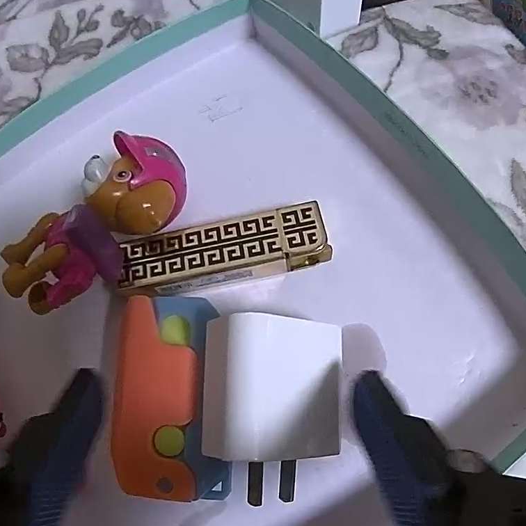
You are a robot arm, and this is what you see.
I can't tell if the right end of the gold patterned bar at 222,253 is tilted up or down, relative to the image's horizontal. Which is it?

up

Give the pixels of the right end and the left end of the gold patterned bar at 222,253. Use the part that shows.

329,232 and 115,274

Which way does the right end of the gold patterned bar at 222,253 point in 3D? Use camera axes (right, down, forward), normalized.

x=0.98, y=-0.19, z=-0.01

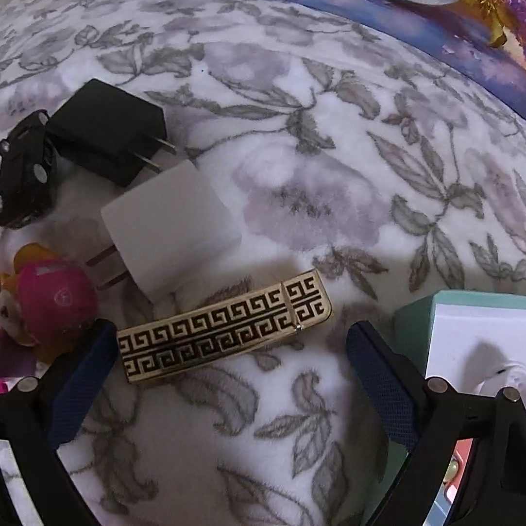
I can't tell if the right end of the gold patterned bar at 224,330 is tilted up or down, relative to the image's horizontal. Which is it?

up

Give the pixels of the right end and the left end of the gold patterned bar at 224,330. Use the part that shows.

326,291 and 121,361

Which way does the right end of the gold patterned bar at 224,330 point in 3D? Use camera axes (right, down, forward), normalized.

x=0.92, y=-0.32, z=0.20

